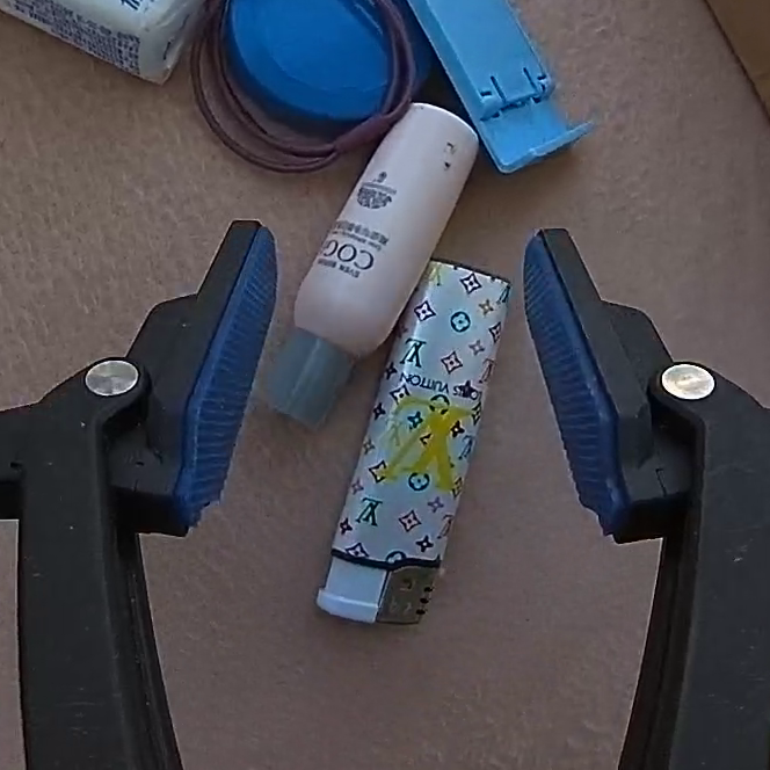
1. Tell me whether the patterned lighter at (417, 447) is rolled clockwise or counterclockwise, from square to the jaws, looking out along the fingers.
CW.
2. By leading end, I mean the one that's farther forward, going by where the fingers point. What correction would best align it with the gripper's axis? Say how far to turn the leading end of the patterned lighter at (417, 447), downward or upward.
Turn it down by 45 deg.
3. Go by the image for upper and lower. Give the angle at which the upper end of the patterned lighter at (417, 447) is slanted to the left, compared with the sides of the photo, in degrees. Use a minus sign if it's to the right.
-15
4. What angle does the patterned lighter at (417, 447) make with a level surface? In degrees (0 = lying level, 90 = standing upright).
1 deg.
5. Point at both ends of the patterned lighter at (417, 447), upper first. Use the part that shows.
(464, 265) and (365, 624)
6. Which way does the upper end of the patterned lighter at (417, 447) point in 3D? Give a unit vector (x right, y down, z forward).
[0.26, -0.96, 0.05]
